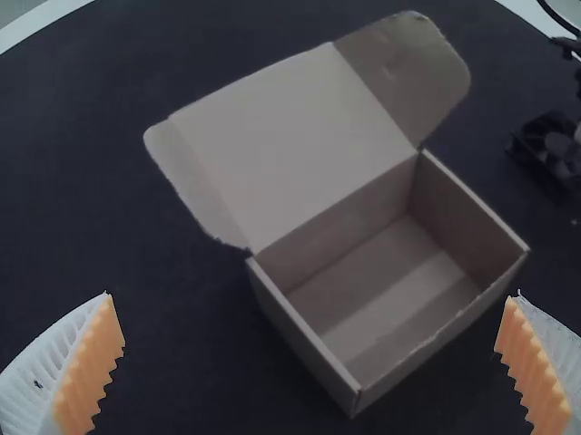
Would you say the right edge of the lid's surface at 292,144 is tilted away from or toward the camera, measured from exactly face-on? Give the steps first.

Normal (right, down, forward): [0.18, -0.29, -0.94]
Result: Away from the camera.

